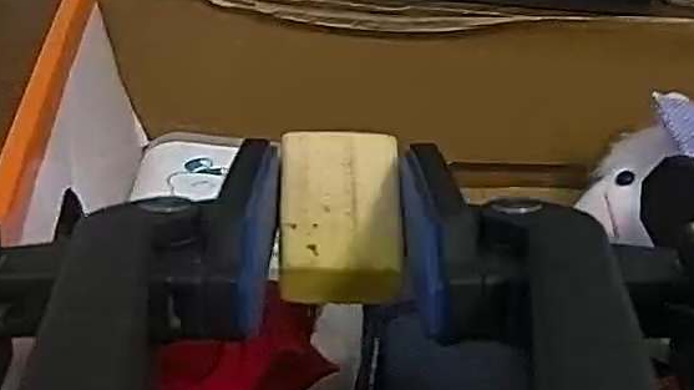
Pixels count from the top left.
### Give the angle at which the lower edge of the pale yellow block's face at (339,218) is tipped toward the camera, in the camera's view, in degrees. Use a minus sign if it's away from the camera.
33

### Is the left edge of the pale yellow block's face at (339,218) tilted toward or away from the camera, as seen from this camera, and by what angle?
Toward the camera by 2 deg.

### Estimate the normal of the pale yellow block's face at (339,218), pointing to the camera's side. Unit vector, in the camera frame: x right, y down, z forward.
[0.03, -0.57, -0.82]

